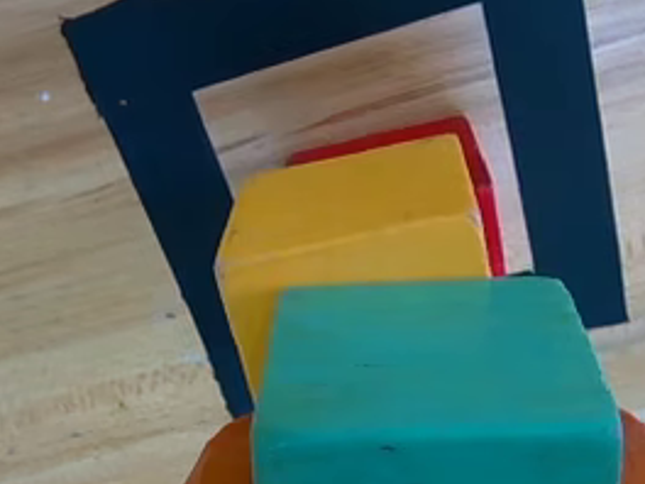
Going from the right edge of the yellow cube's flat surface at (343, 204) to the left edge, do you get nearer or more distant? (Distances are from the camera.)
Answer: More distant
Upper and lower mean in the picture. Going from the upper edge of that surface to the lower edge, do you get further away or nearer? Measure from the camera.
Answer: Nearer
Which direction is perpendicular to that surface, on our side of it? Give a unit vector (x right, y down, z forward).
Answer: x=-0.21, y=-0.90, z=-0.39
